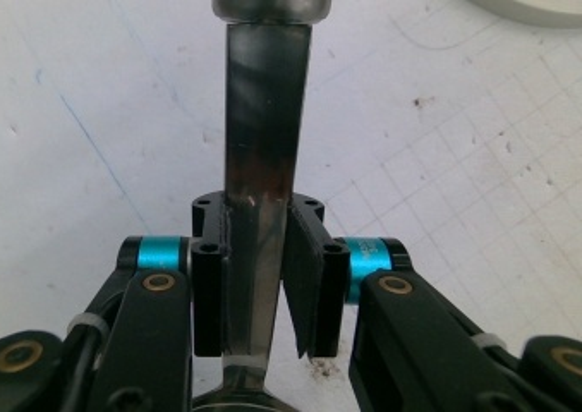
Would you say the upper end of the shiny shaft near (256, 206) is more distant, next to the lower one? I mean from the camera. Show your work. Ends: upper (271, 24); lower (242, 386)
Axis, lower to upper (right, down, forward): [0.11, -0.91, -0.40]
Result: No
